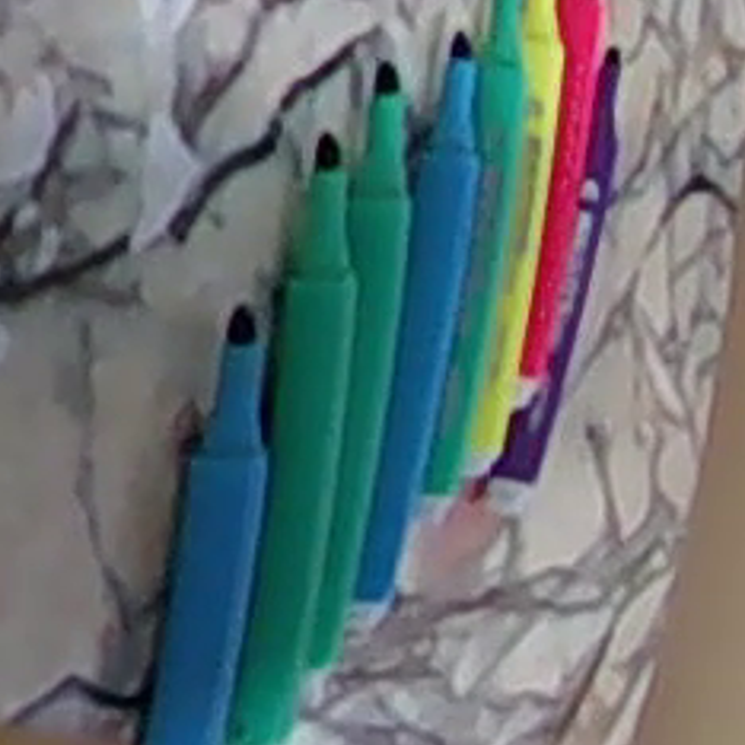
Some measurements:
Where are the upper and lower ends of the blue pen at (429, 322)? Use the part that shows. (463, 36) and (374, 603)
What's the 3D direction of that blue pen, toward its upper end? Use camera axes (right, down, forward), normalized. x=0.12, y=-0.99, z=0.01
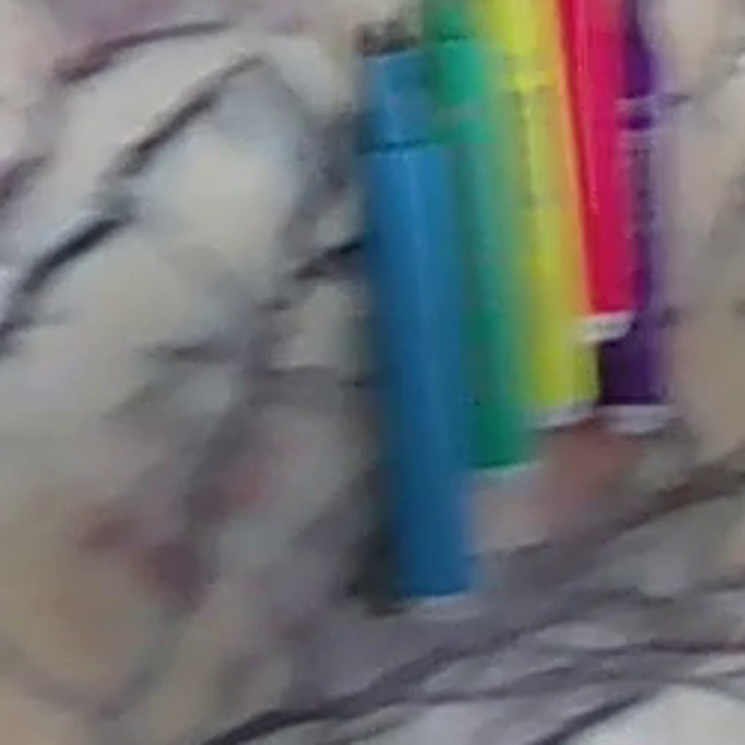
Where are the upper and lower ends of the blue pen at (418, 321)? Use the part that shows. (398, 36) and (436, 603)
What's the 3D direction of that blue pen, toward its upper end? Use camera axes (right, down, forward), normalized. x=-0.07, y=-0.99, z=-0.08
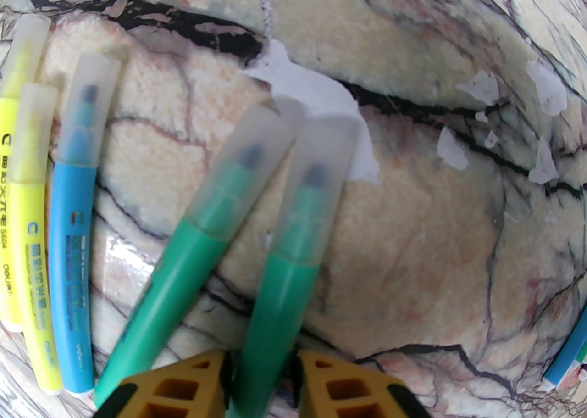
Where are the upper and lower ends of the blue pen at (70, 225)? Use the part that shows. (101, 54) and (84, 396)
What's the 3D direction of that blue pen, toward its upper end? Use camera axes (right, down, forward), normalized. x=0.18, y=-0.98, z=-0.09
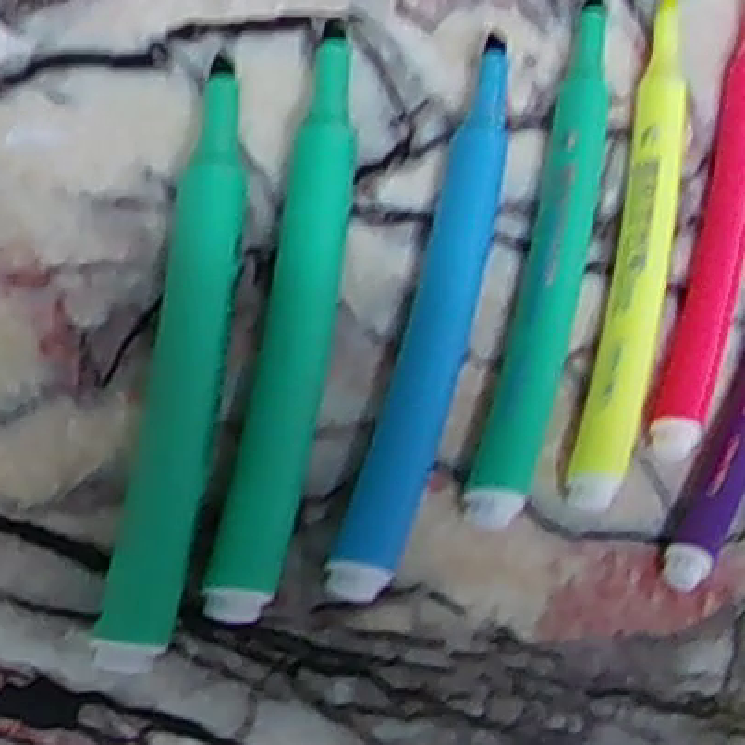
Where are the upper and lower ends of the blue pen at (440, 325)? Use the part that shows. (495, 37) and (348, 602)
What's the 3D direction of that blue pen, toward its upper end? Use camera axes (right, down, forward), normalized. x=0.25, y=-0.93, z=0.28
